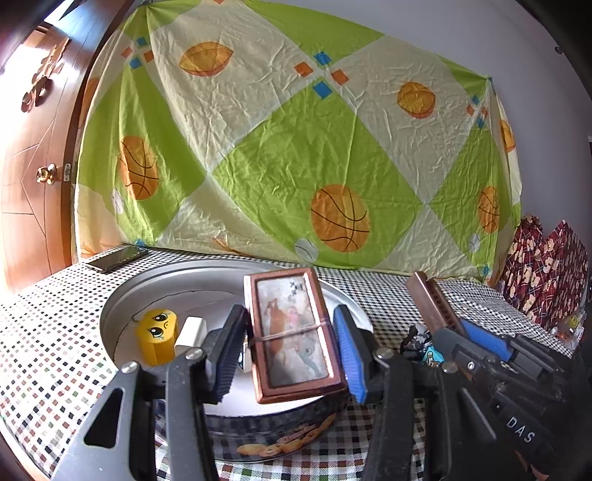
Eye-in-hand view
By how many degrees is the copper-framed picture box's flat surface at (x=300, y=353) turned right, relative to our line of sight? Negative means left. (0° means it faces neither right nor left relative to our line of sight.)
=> 4
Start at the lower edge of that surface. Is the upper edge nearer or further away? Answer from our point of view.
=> further away
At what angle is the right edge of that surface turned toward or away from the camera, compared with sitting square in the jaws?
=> away by 1°
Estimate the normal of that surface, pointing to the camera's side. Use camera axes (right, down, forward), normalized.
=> (0.05, -0.65, -0.76)
